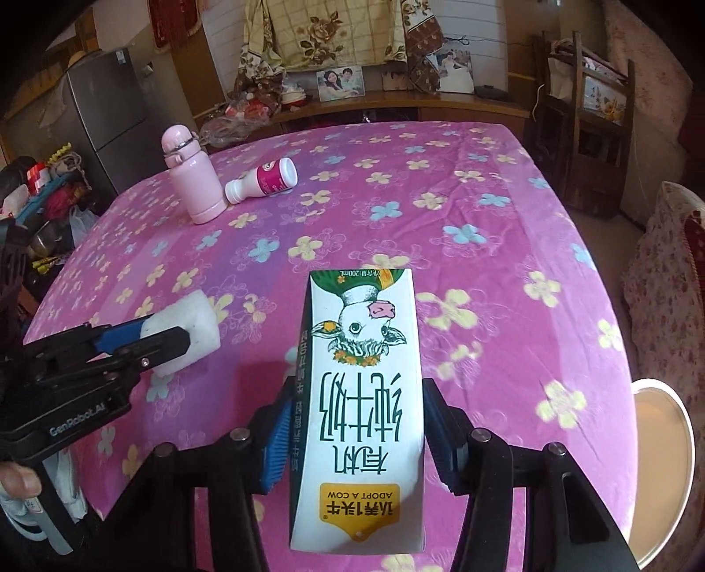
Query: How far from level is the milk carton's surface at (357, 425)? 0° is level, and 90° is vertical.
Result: 10°
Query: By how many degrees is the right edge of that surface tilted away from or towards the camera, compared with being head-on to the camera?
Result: 1° towards the camera
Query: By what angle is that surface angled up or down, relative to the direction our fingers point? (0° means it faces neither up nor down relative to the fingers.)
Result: 46° up
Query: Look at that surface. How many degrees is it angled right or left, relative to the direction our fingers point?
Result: 2° left
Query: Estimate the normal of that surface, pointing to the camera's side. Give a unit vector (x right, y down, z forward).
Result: x=-0.04, y=-0.59, z=-0.81
